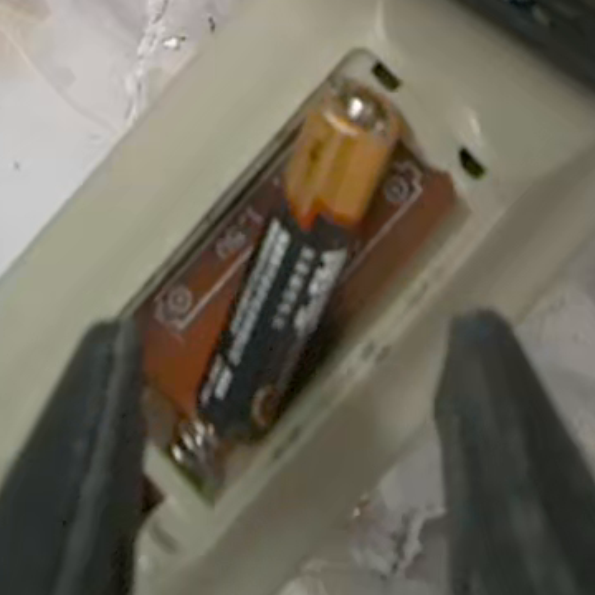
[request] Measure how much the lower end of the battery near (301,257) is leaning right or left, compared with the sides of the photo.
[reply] left by 23°
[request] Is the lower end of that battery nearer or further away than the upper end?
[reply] further away
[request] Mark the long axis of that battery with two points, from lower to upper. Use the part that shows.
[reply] (222,440) and (373,92)
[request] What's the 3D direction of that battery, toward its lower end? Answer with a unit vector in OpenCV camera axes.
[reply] x=-0.42, y=0.82, z=0.39
